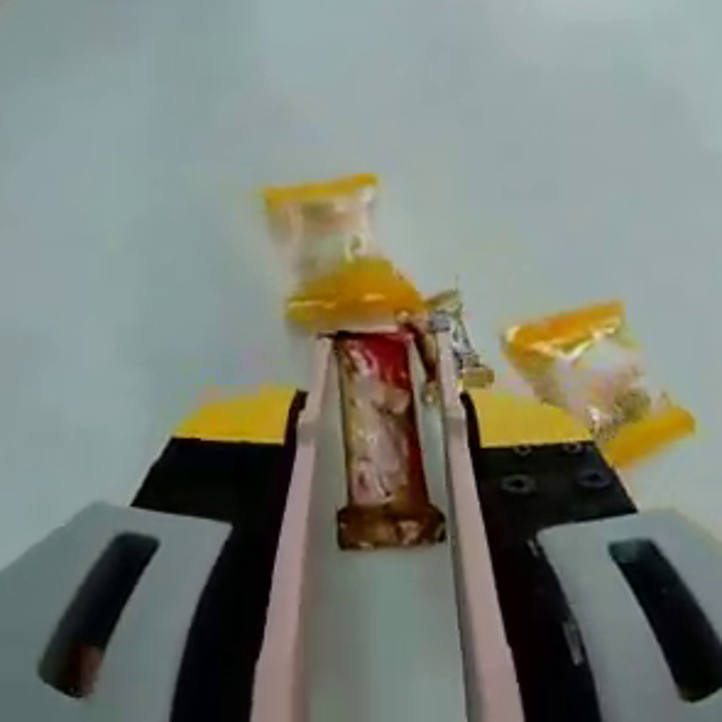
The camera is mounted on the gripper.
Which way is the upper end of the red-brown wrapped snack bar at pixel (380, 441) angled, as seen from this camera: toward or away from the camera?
Away.
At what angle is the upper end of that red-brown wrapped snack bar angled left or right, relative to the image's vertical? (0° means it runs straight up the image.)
Left by 7 degrees.
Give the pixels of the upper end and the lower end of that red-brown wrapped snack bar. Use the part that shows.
(366, 331) and (394, 549)
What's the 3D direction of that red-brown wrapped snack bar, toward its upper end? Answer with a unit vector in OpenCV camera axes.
x=-0.10, y=-0.95, z=0.29
